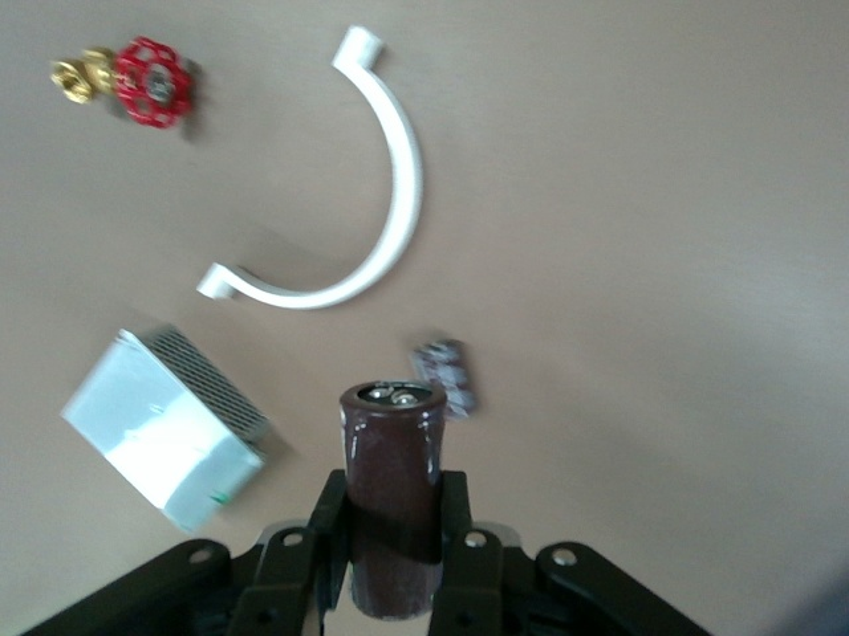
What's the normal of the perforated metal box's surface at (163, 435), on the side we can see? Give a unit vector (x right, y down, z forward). x=-0.20, y=0.22, z=-0.95
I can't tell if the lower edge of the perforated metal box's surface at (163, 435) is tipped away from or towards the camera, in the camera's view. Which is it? Away from the camera
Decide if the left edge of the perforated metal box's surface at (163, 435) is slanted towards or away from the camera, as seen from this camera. Away from the camera
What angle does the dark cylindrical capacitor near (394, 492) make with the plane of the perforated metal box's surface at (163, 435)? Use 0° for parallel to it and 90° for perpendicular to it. 4 degrees
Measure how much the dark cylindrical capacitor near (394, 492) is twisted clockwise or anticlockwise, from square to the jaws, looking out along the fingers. Anticlockwise by 1 degree
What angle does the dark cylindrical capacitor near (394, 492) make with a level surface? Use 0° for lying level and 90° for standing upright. 5 degrees
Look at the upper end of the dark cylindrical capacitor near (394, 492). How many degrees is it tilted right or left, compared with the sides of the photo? Left by 3 degrees
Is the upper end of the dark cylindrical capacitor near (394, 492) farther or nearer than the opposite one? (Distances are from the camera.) Nearer
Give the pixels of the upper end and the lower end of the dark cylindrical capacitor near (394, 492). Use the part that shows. (387, 381) and (401, 619)
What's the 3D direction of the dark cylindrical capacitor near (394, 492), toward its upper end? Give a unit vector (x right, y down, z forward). x=-0.04, y=-0.99, z=-0.14
